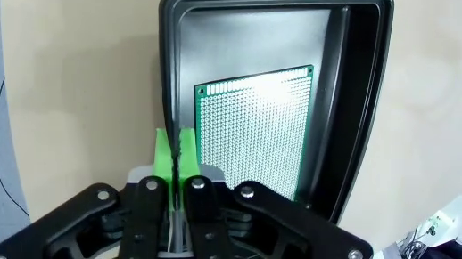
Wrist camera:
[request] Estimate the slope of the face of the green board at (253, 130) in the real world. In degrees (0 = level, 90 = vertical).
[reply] 3°.
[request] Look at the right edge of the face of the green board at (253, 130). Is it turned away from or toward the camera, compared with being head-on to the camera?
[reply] Away.
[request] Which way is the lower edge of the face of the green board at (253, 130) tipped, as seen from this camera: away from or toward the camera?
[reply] Away.
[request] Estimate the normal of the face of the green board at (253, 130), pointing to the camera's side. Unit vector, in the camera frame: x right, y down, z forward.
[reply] [0.43, 0.46, -0.78]
